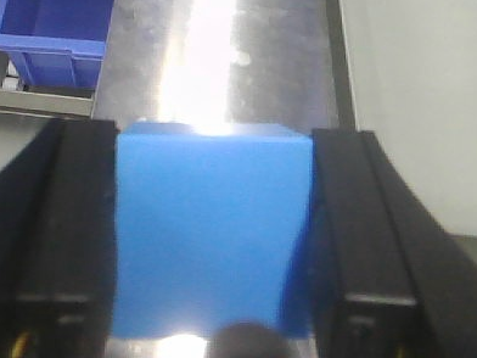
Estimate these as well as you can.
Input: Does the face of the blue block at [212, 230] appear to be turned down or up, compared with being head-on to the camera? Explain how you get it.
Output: Normal (right, down, forward): (0.12, 0.33, -0.94)
Result: Down.
